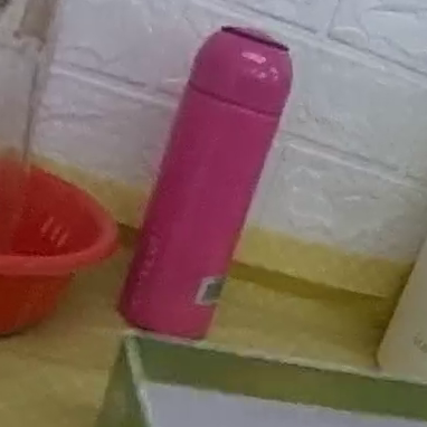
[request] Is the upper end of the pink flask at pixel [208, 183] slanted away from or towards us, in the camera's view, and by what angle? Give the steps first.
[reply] Ends: upper [258, 31]; lower [160, 336]
Axis, lower to upper (right, down, forward): x=0.30, y=-0.92, z=-0.24
Result: 12° towards
